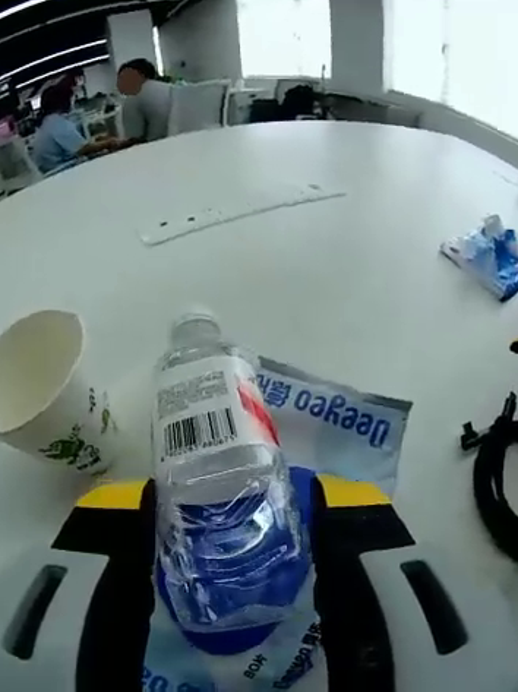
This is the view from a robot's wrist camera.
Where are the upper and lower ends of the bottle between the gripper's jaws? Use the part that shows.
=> column 195, row 312 and column 238, row 632
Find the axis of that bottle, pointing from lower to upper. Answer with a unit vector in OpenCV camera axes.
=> [-0.21, -0.74, 0.64]
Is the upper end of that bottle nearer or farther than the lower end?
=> Farther.
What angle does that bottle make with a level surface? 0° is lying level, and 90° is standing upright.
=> 2 deg.
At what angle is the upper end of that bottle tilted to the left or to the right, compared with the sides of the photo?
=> Left by 8 deg.
